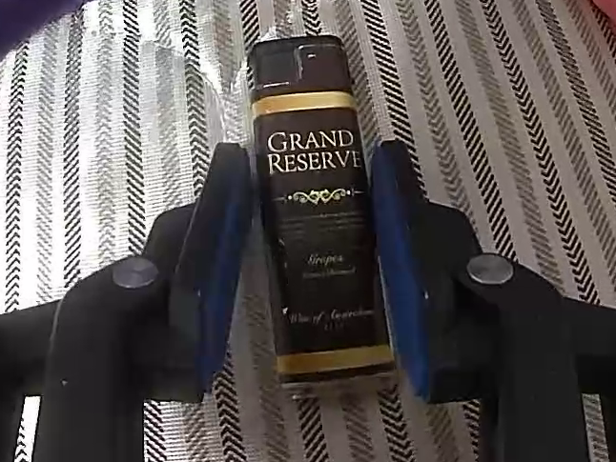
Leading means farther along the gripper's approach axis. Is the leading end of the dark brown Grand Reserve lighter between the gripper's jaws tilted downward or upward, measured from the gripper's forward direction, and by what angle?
44 degrees up
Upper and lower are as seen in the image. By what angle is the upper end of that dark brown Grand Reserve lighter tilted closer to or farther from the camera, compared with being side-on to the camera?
12 degrees farther
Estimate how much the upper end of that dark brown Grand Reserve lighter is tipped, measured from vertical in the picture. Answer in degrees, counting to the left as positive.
7
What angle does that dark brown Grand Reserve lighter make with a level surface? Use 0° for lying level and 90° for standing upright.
2 degrees
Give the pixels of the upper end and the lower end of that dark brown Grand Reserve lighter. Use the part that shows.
(296, 37) and (339, 381)
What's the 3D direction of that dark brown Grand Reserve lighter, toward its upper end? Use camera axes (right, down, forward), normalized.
[-0.11, -0.98, 0.16]
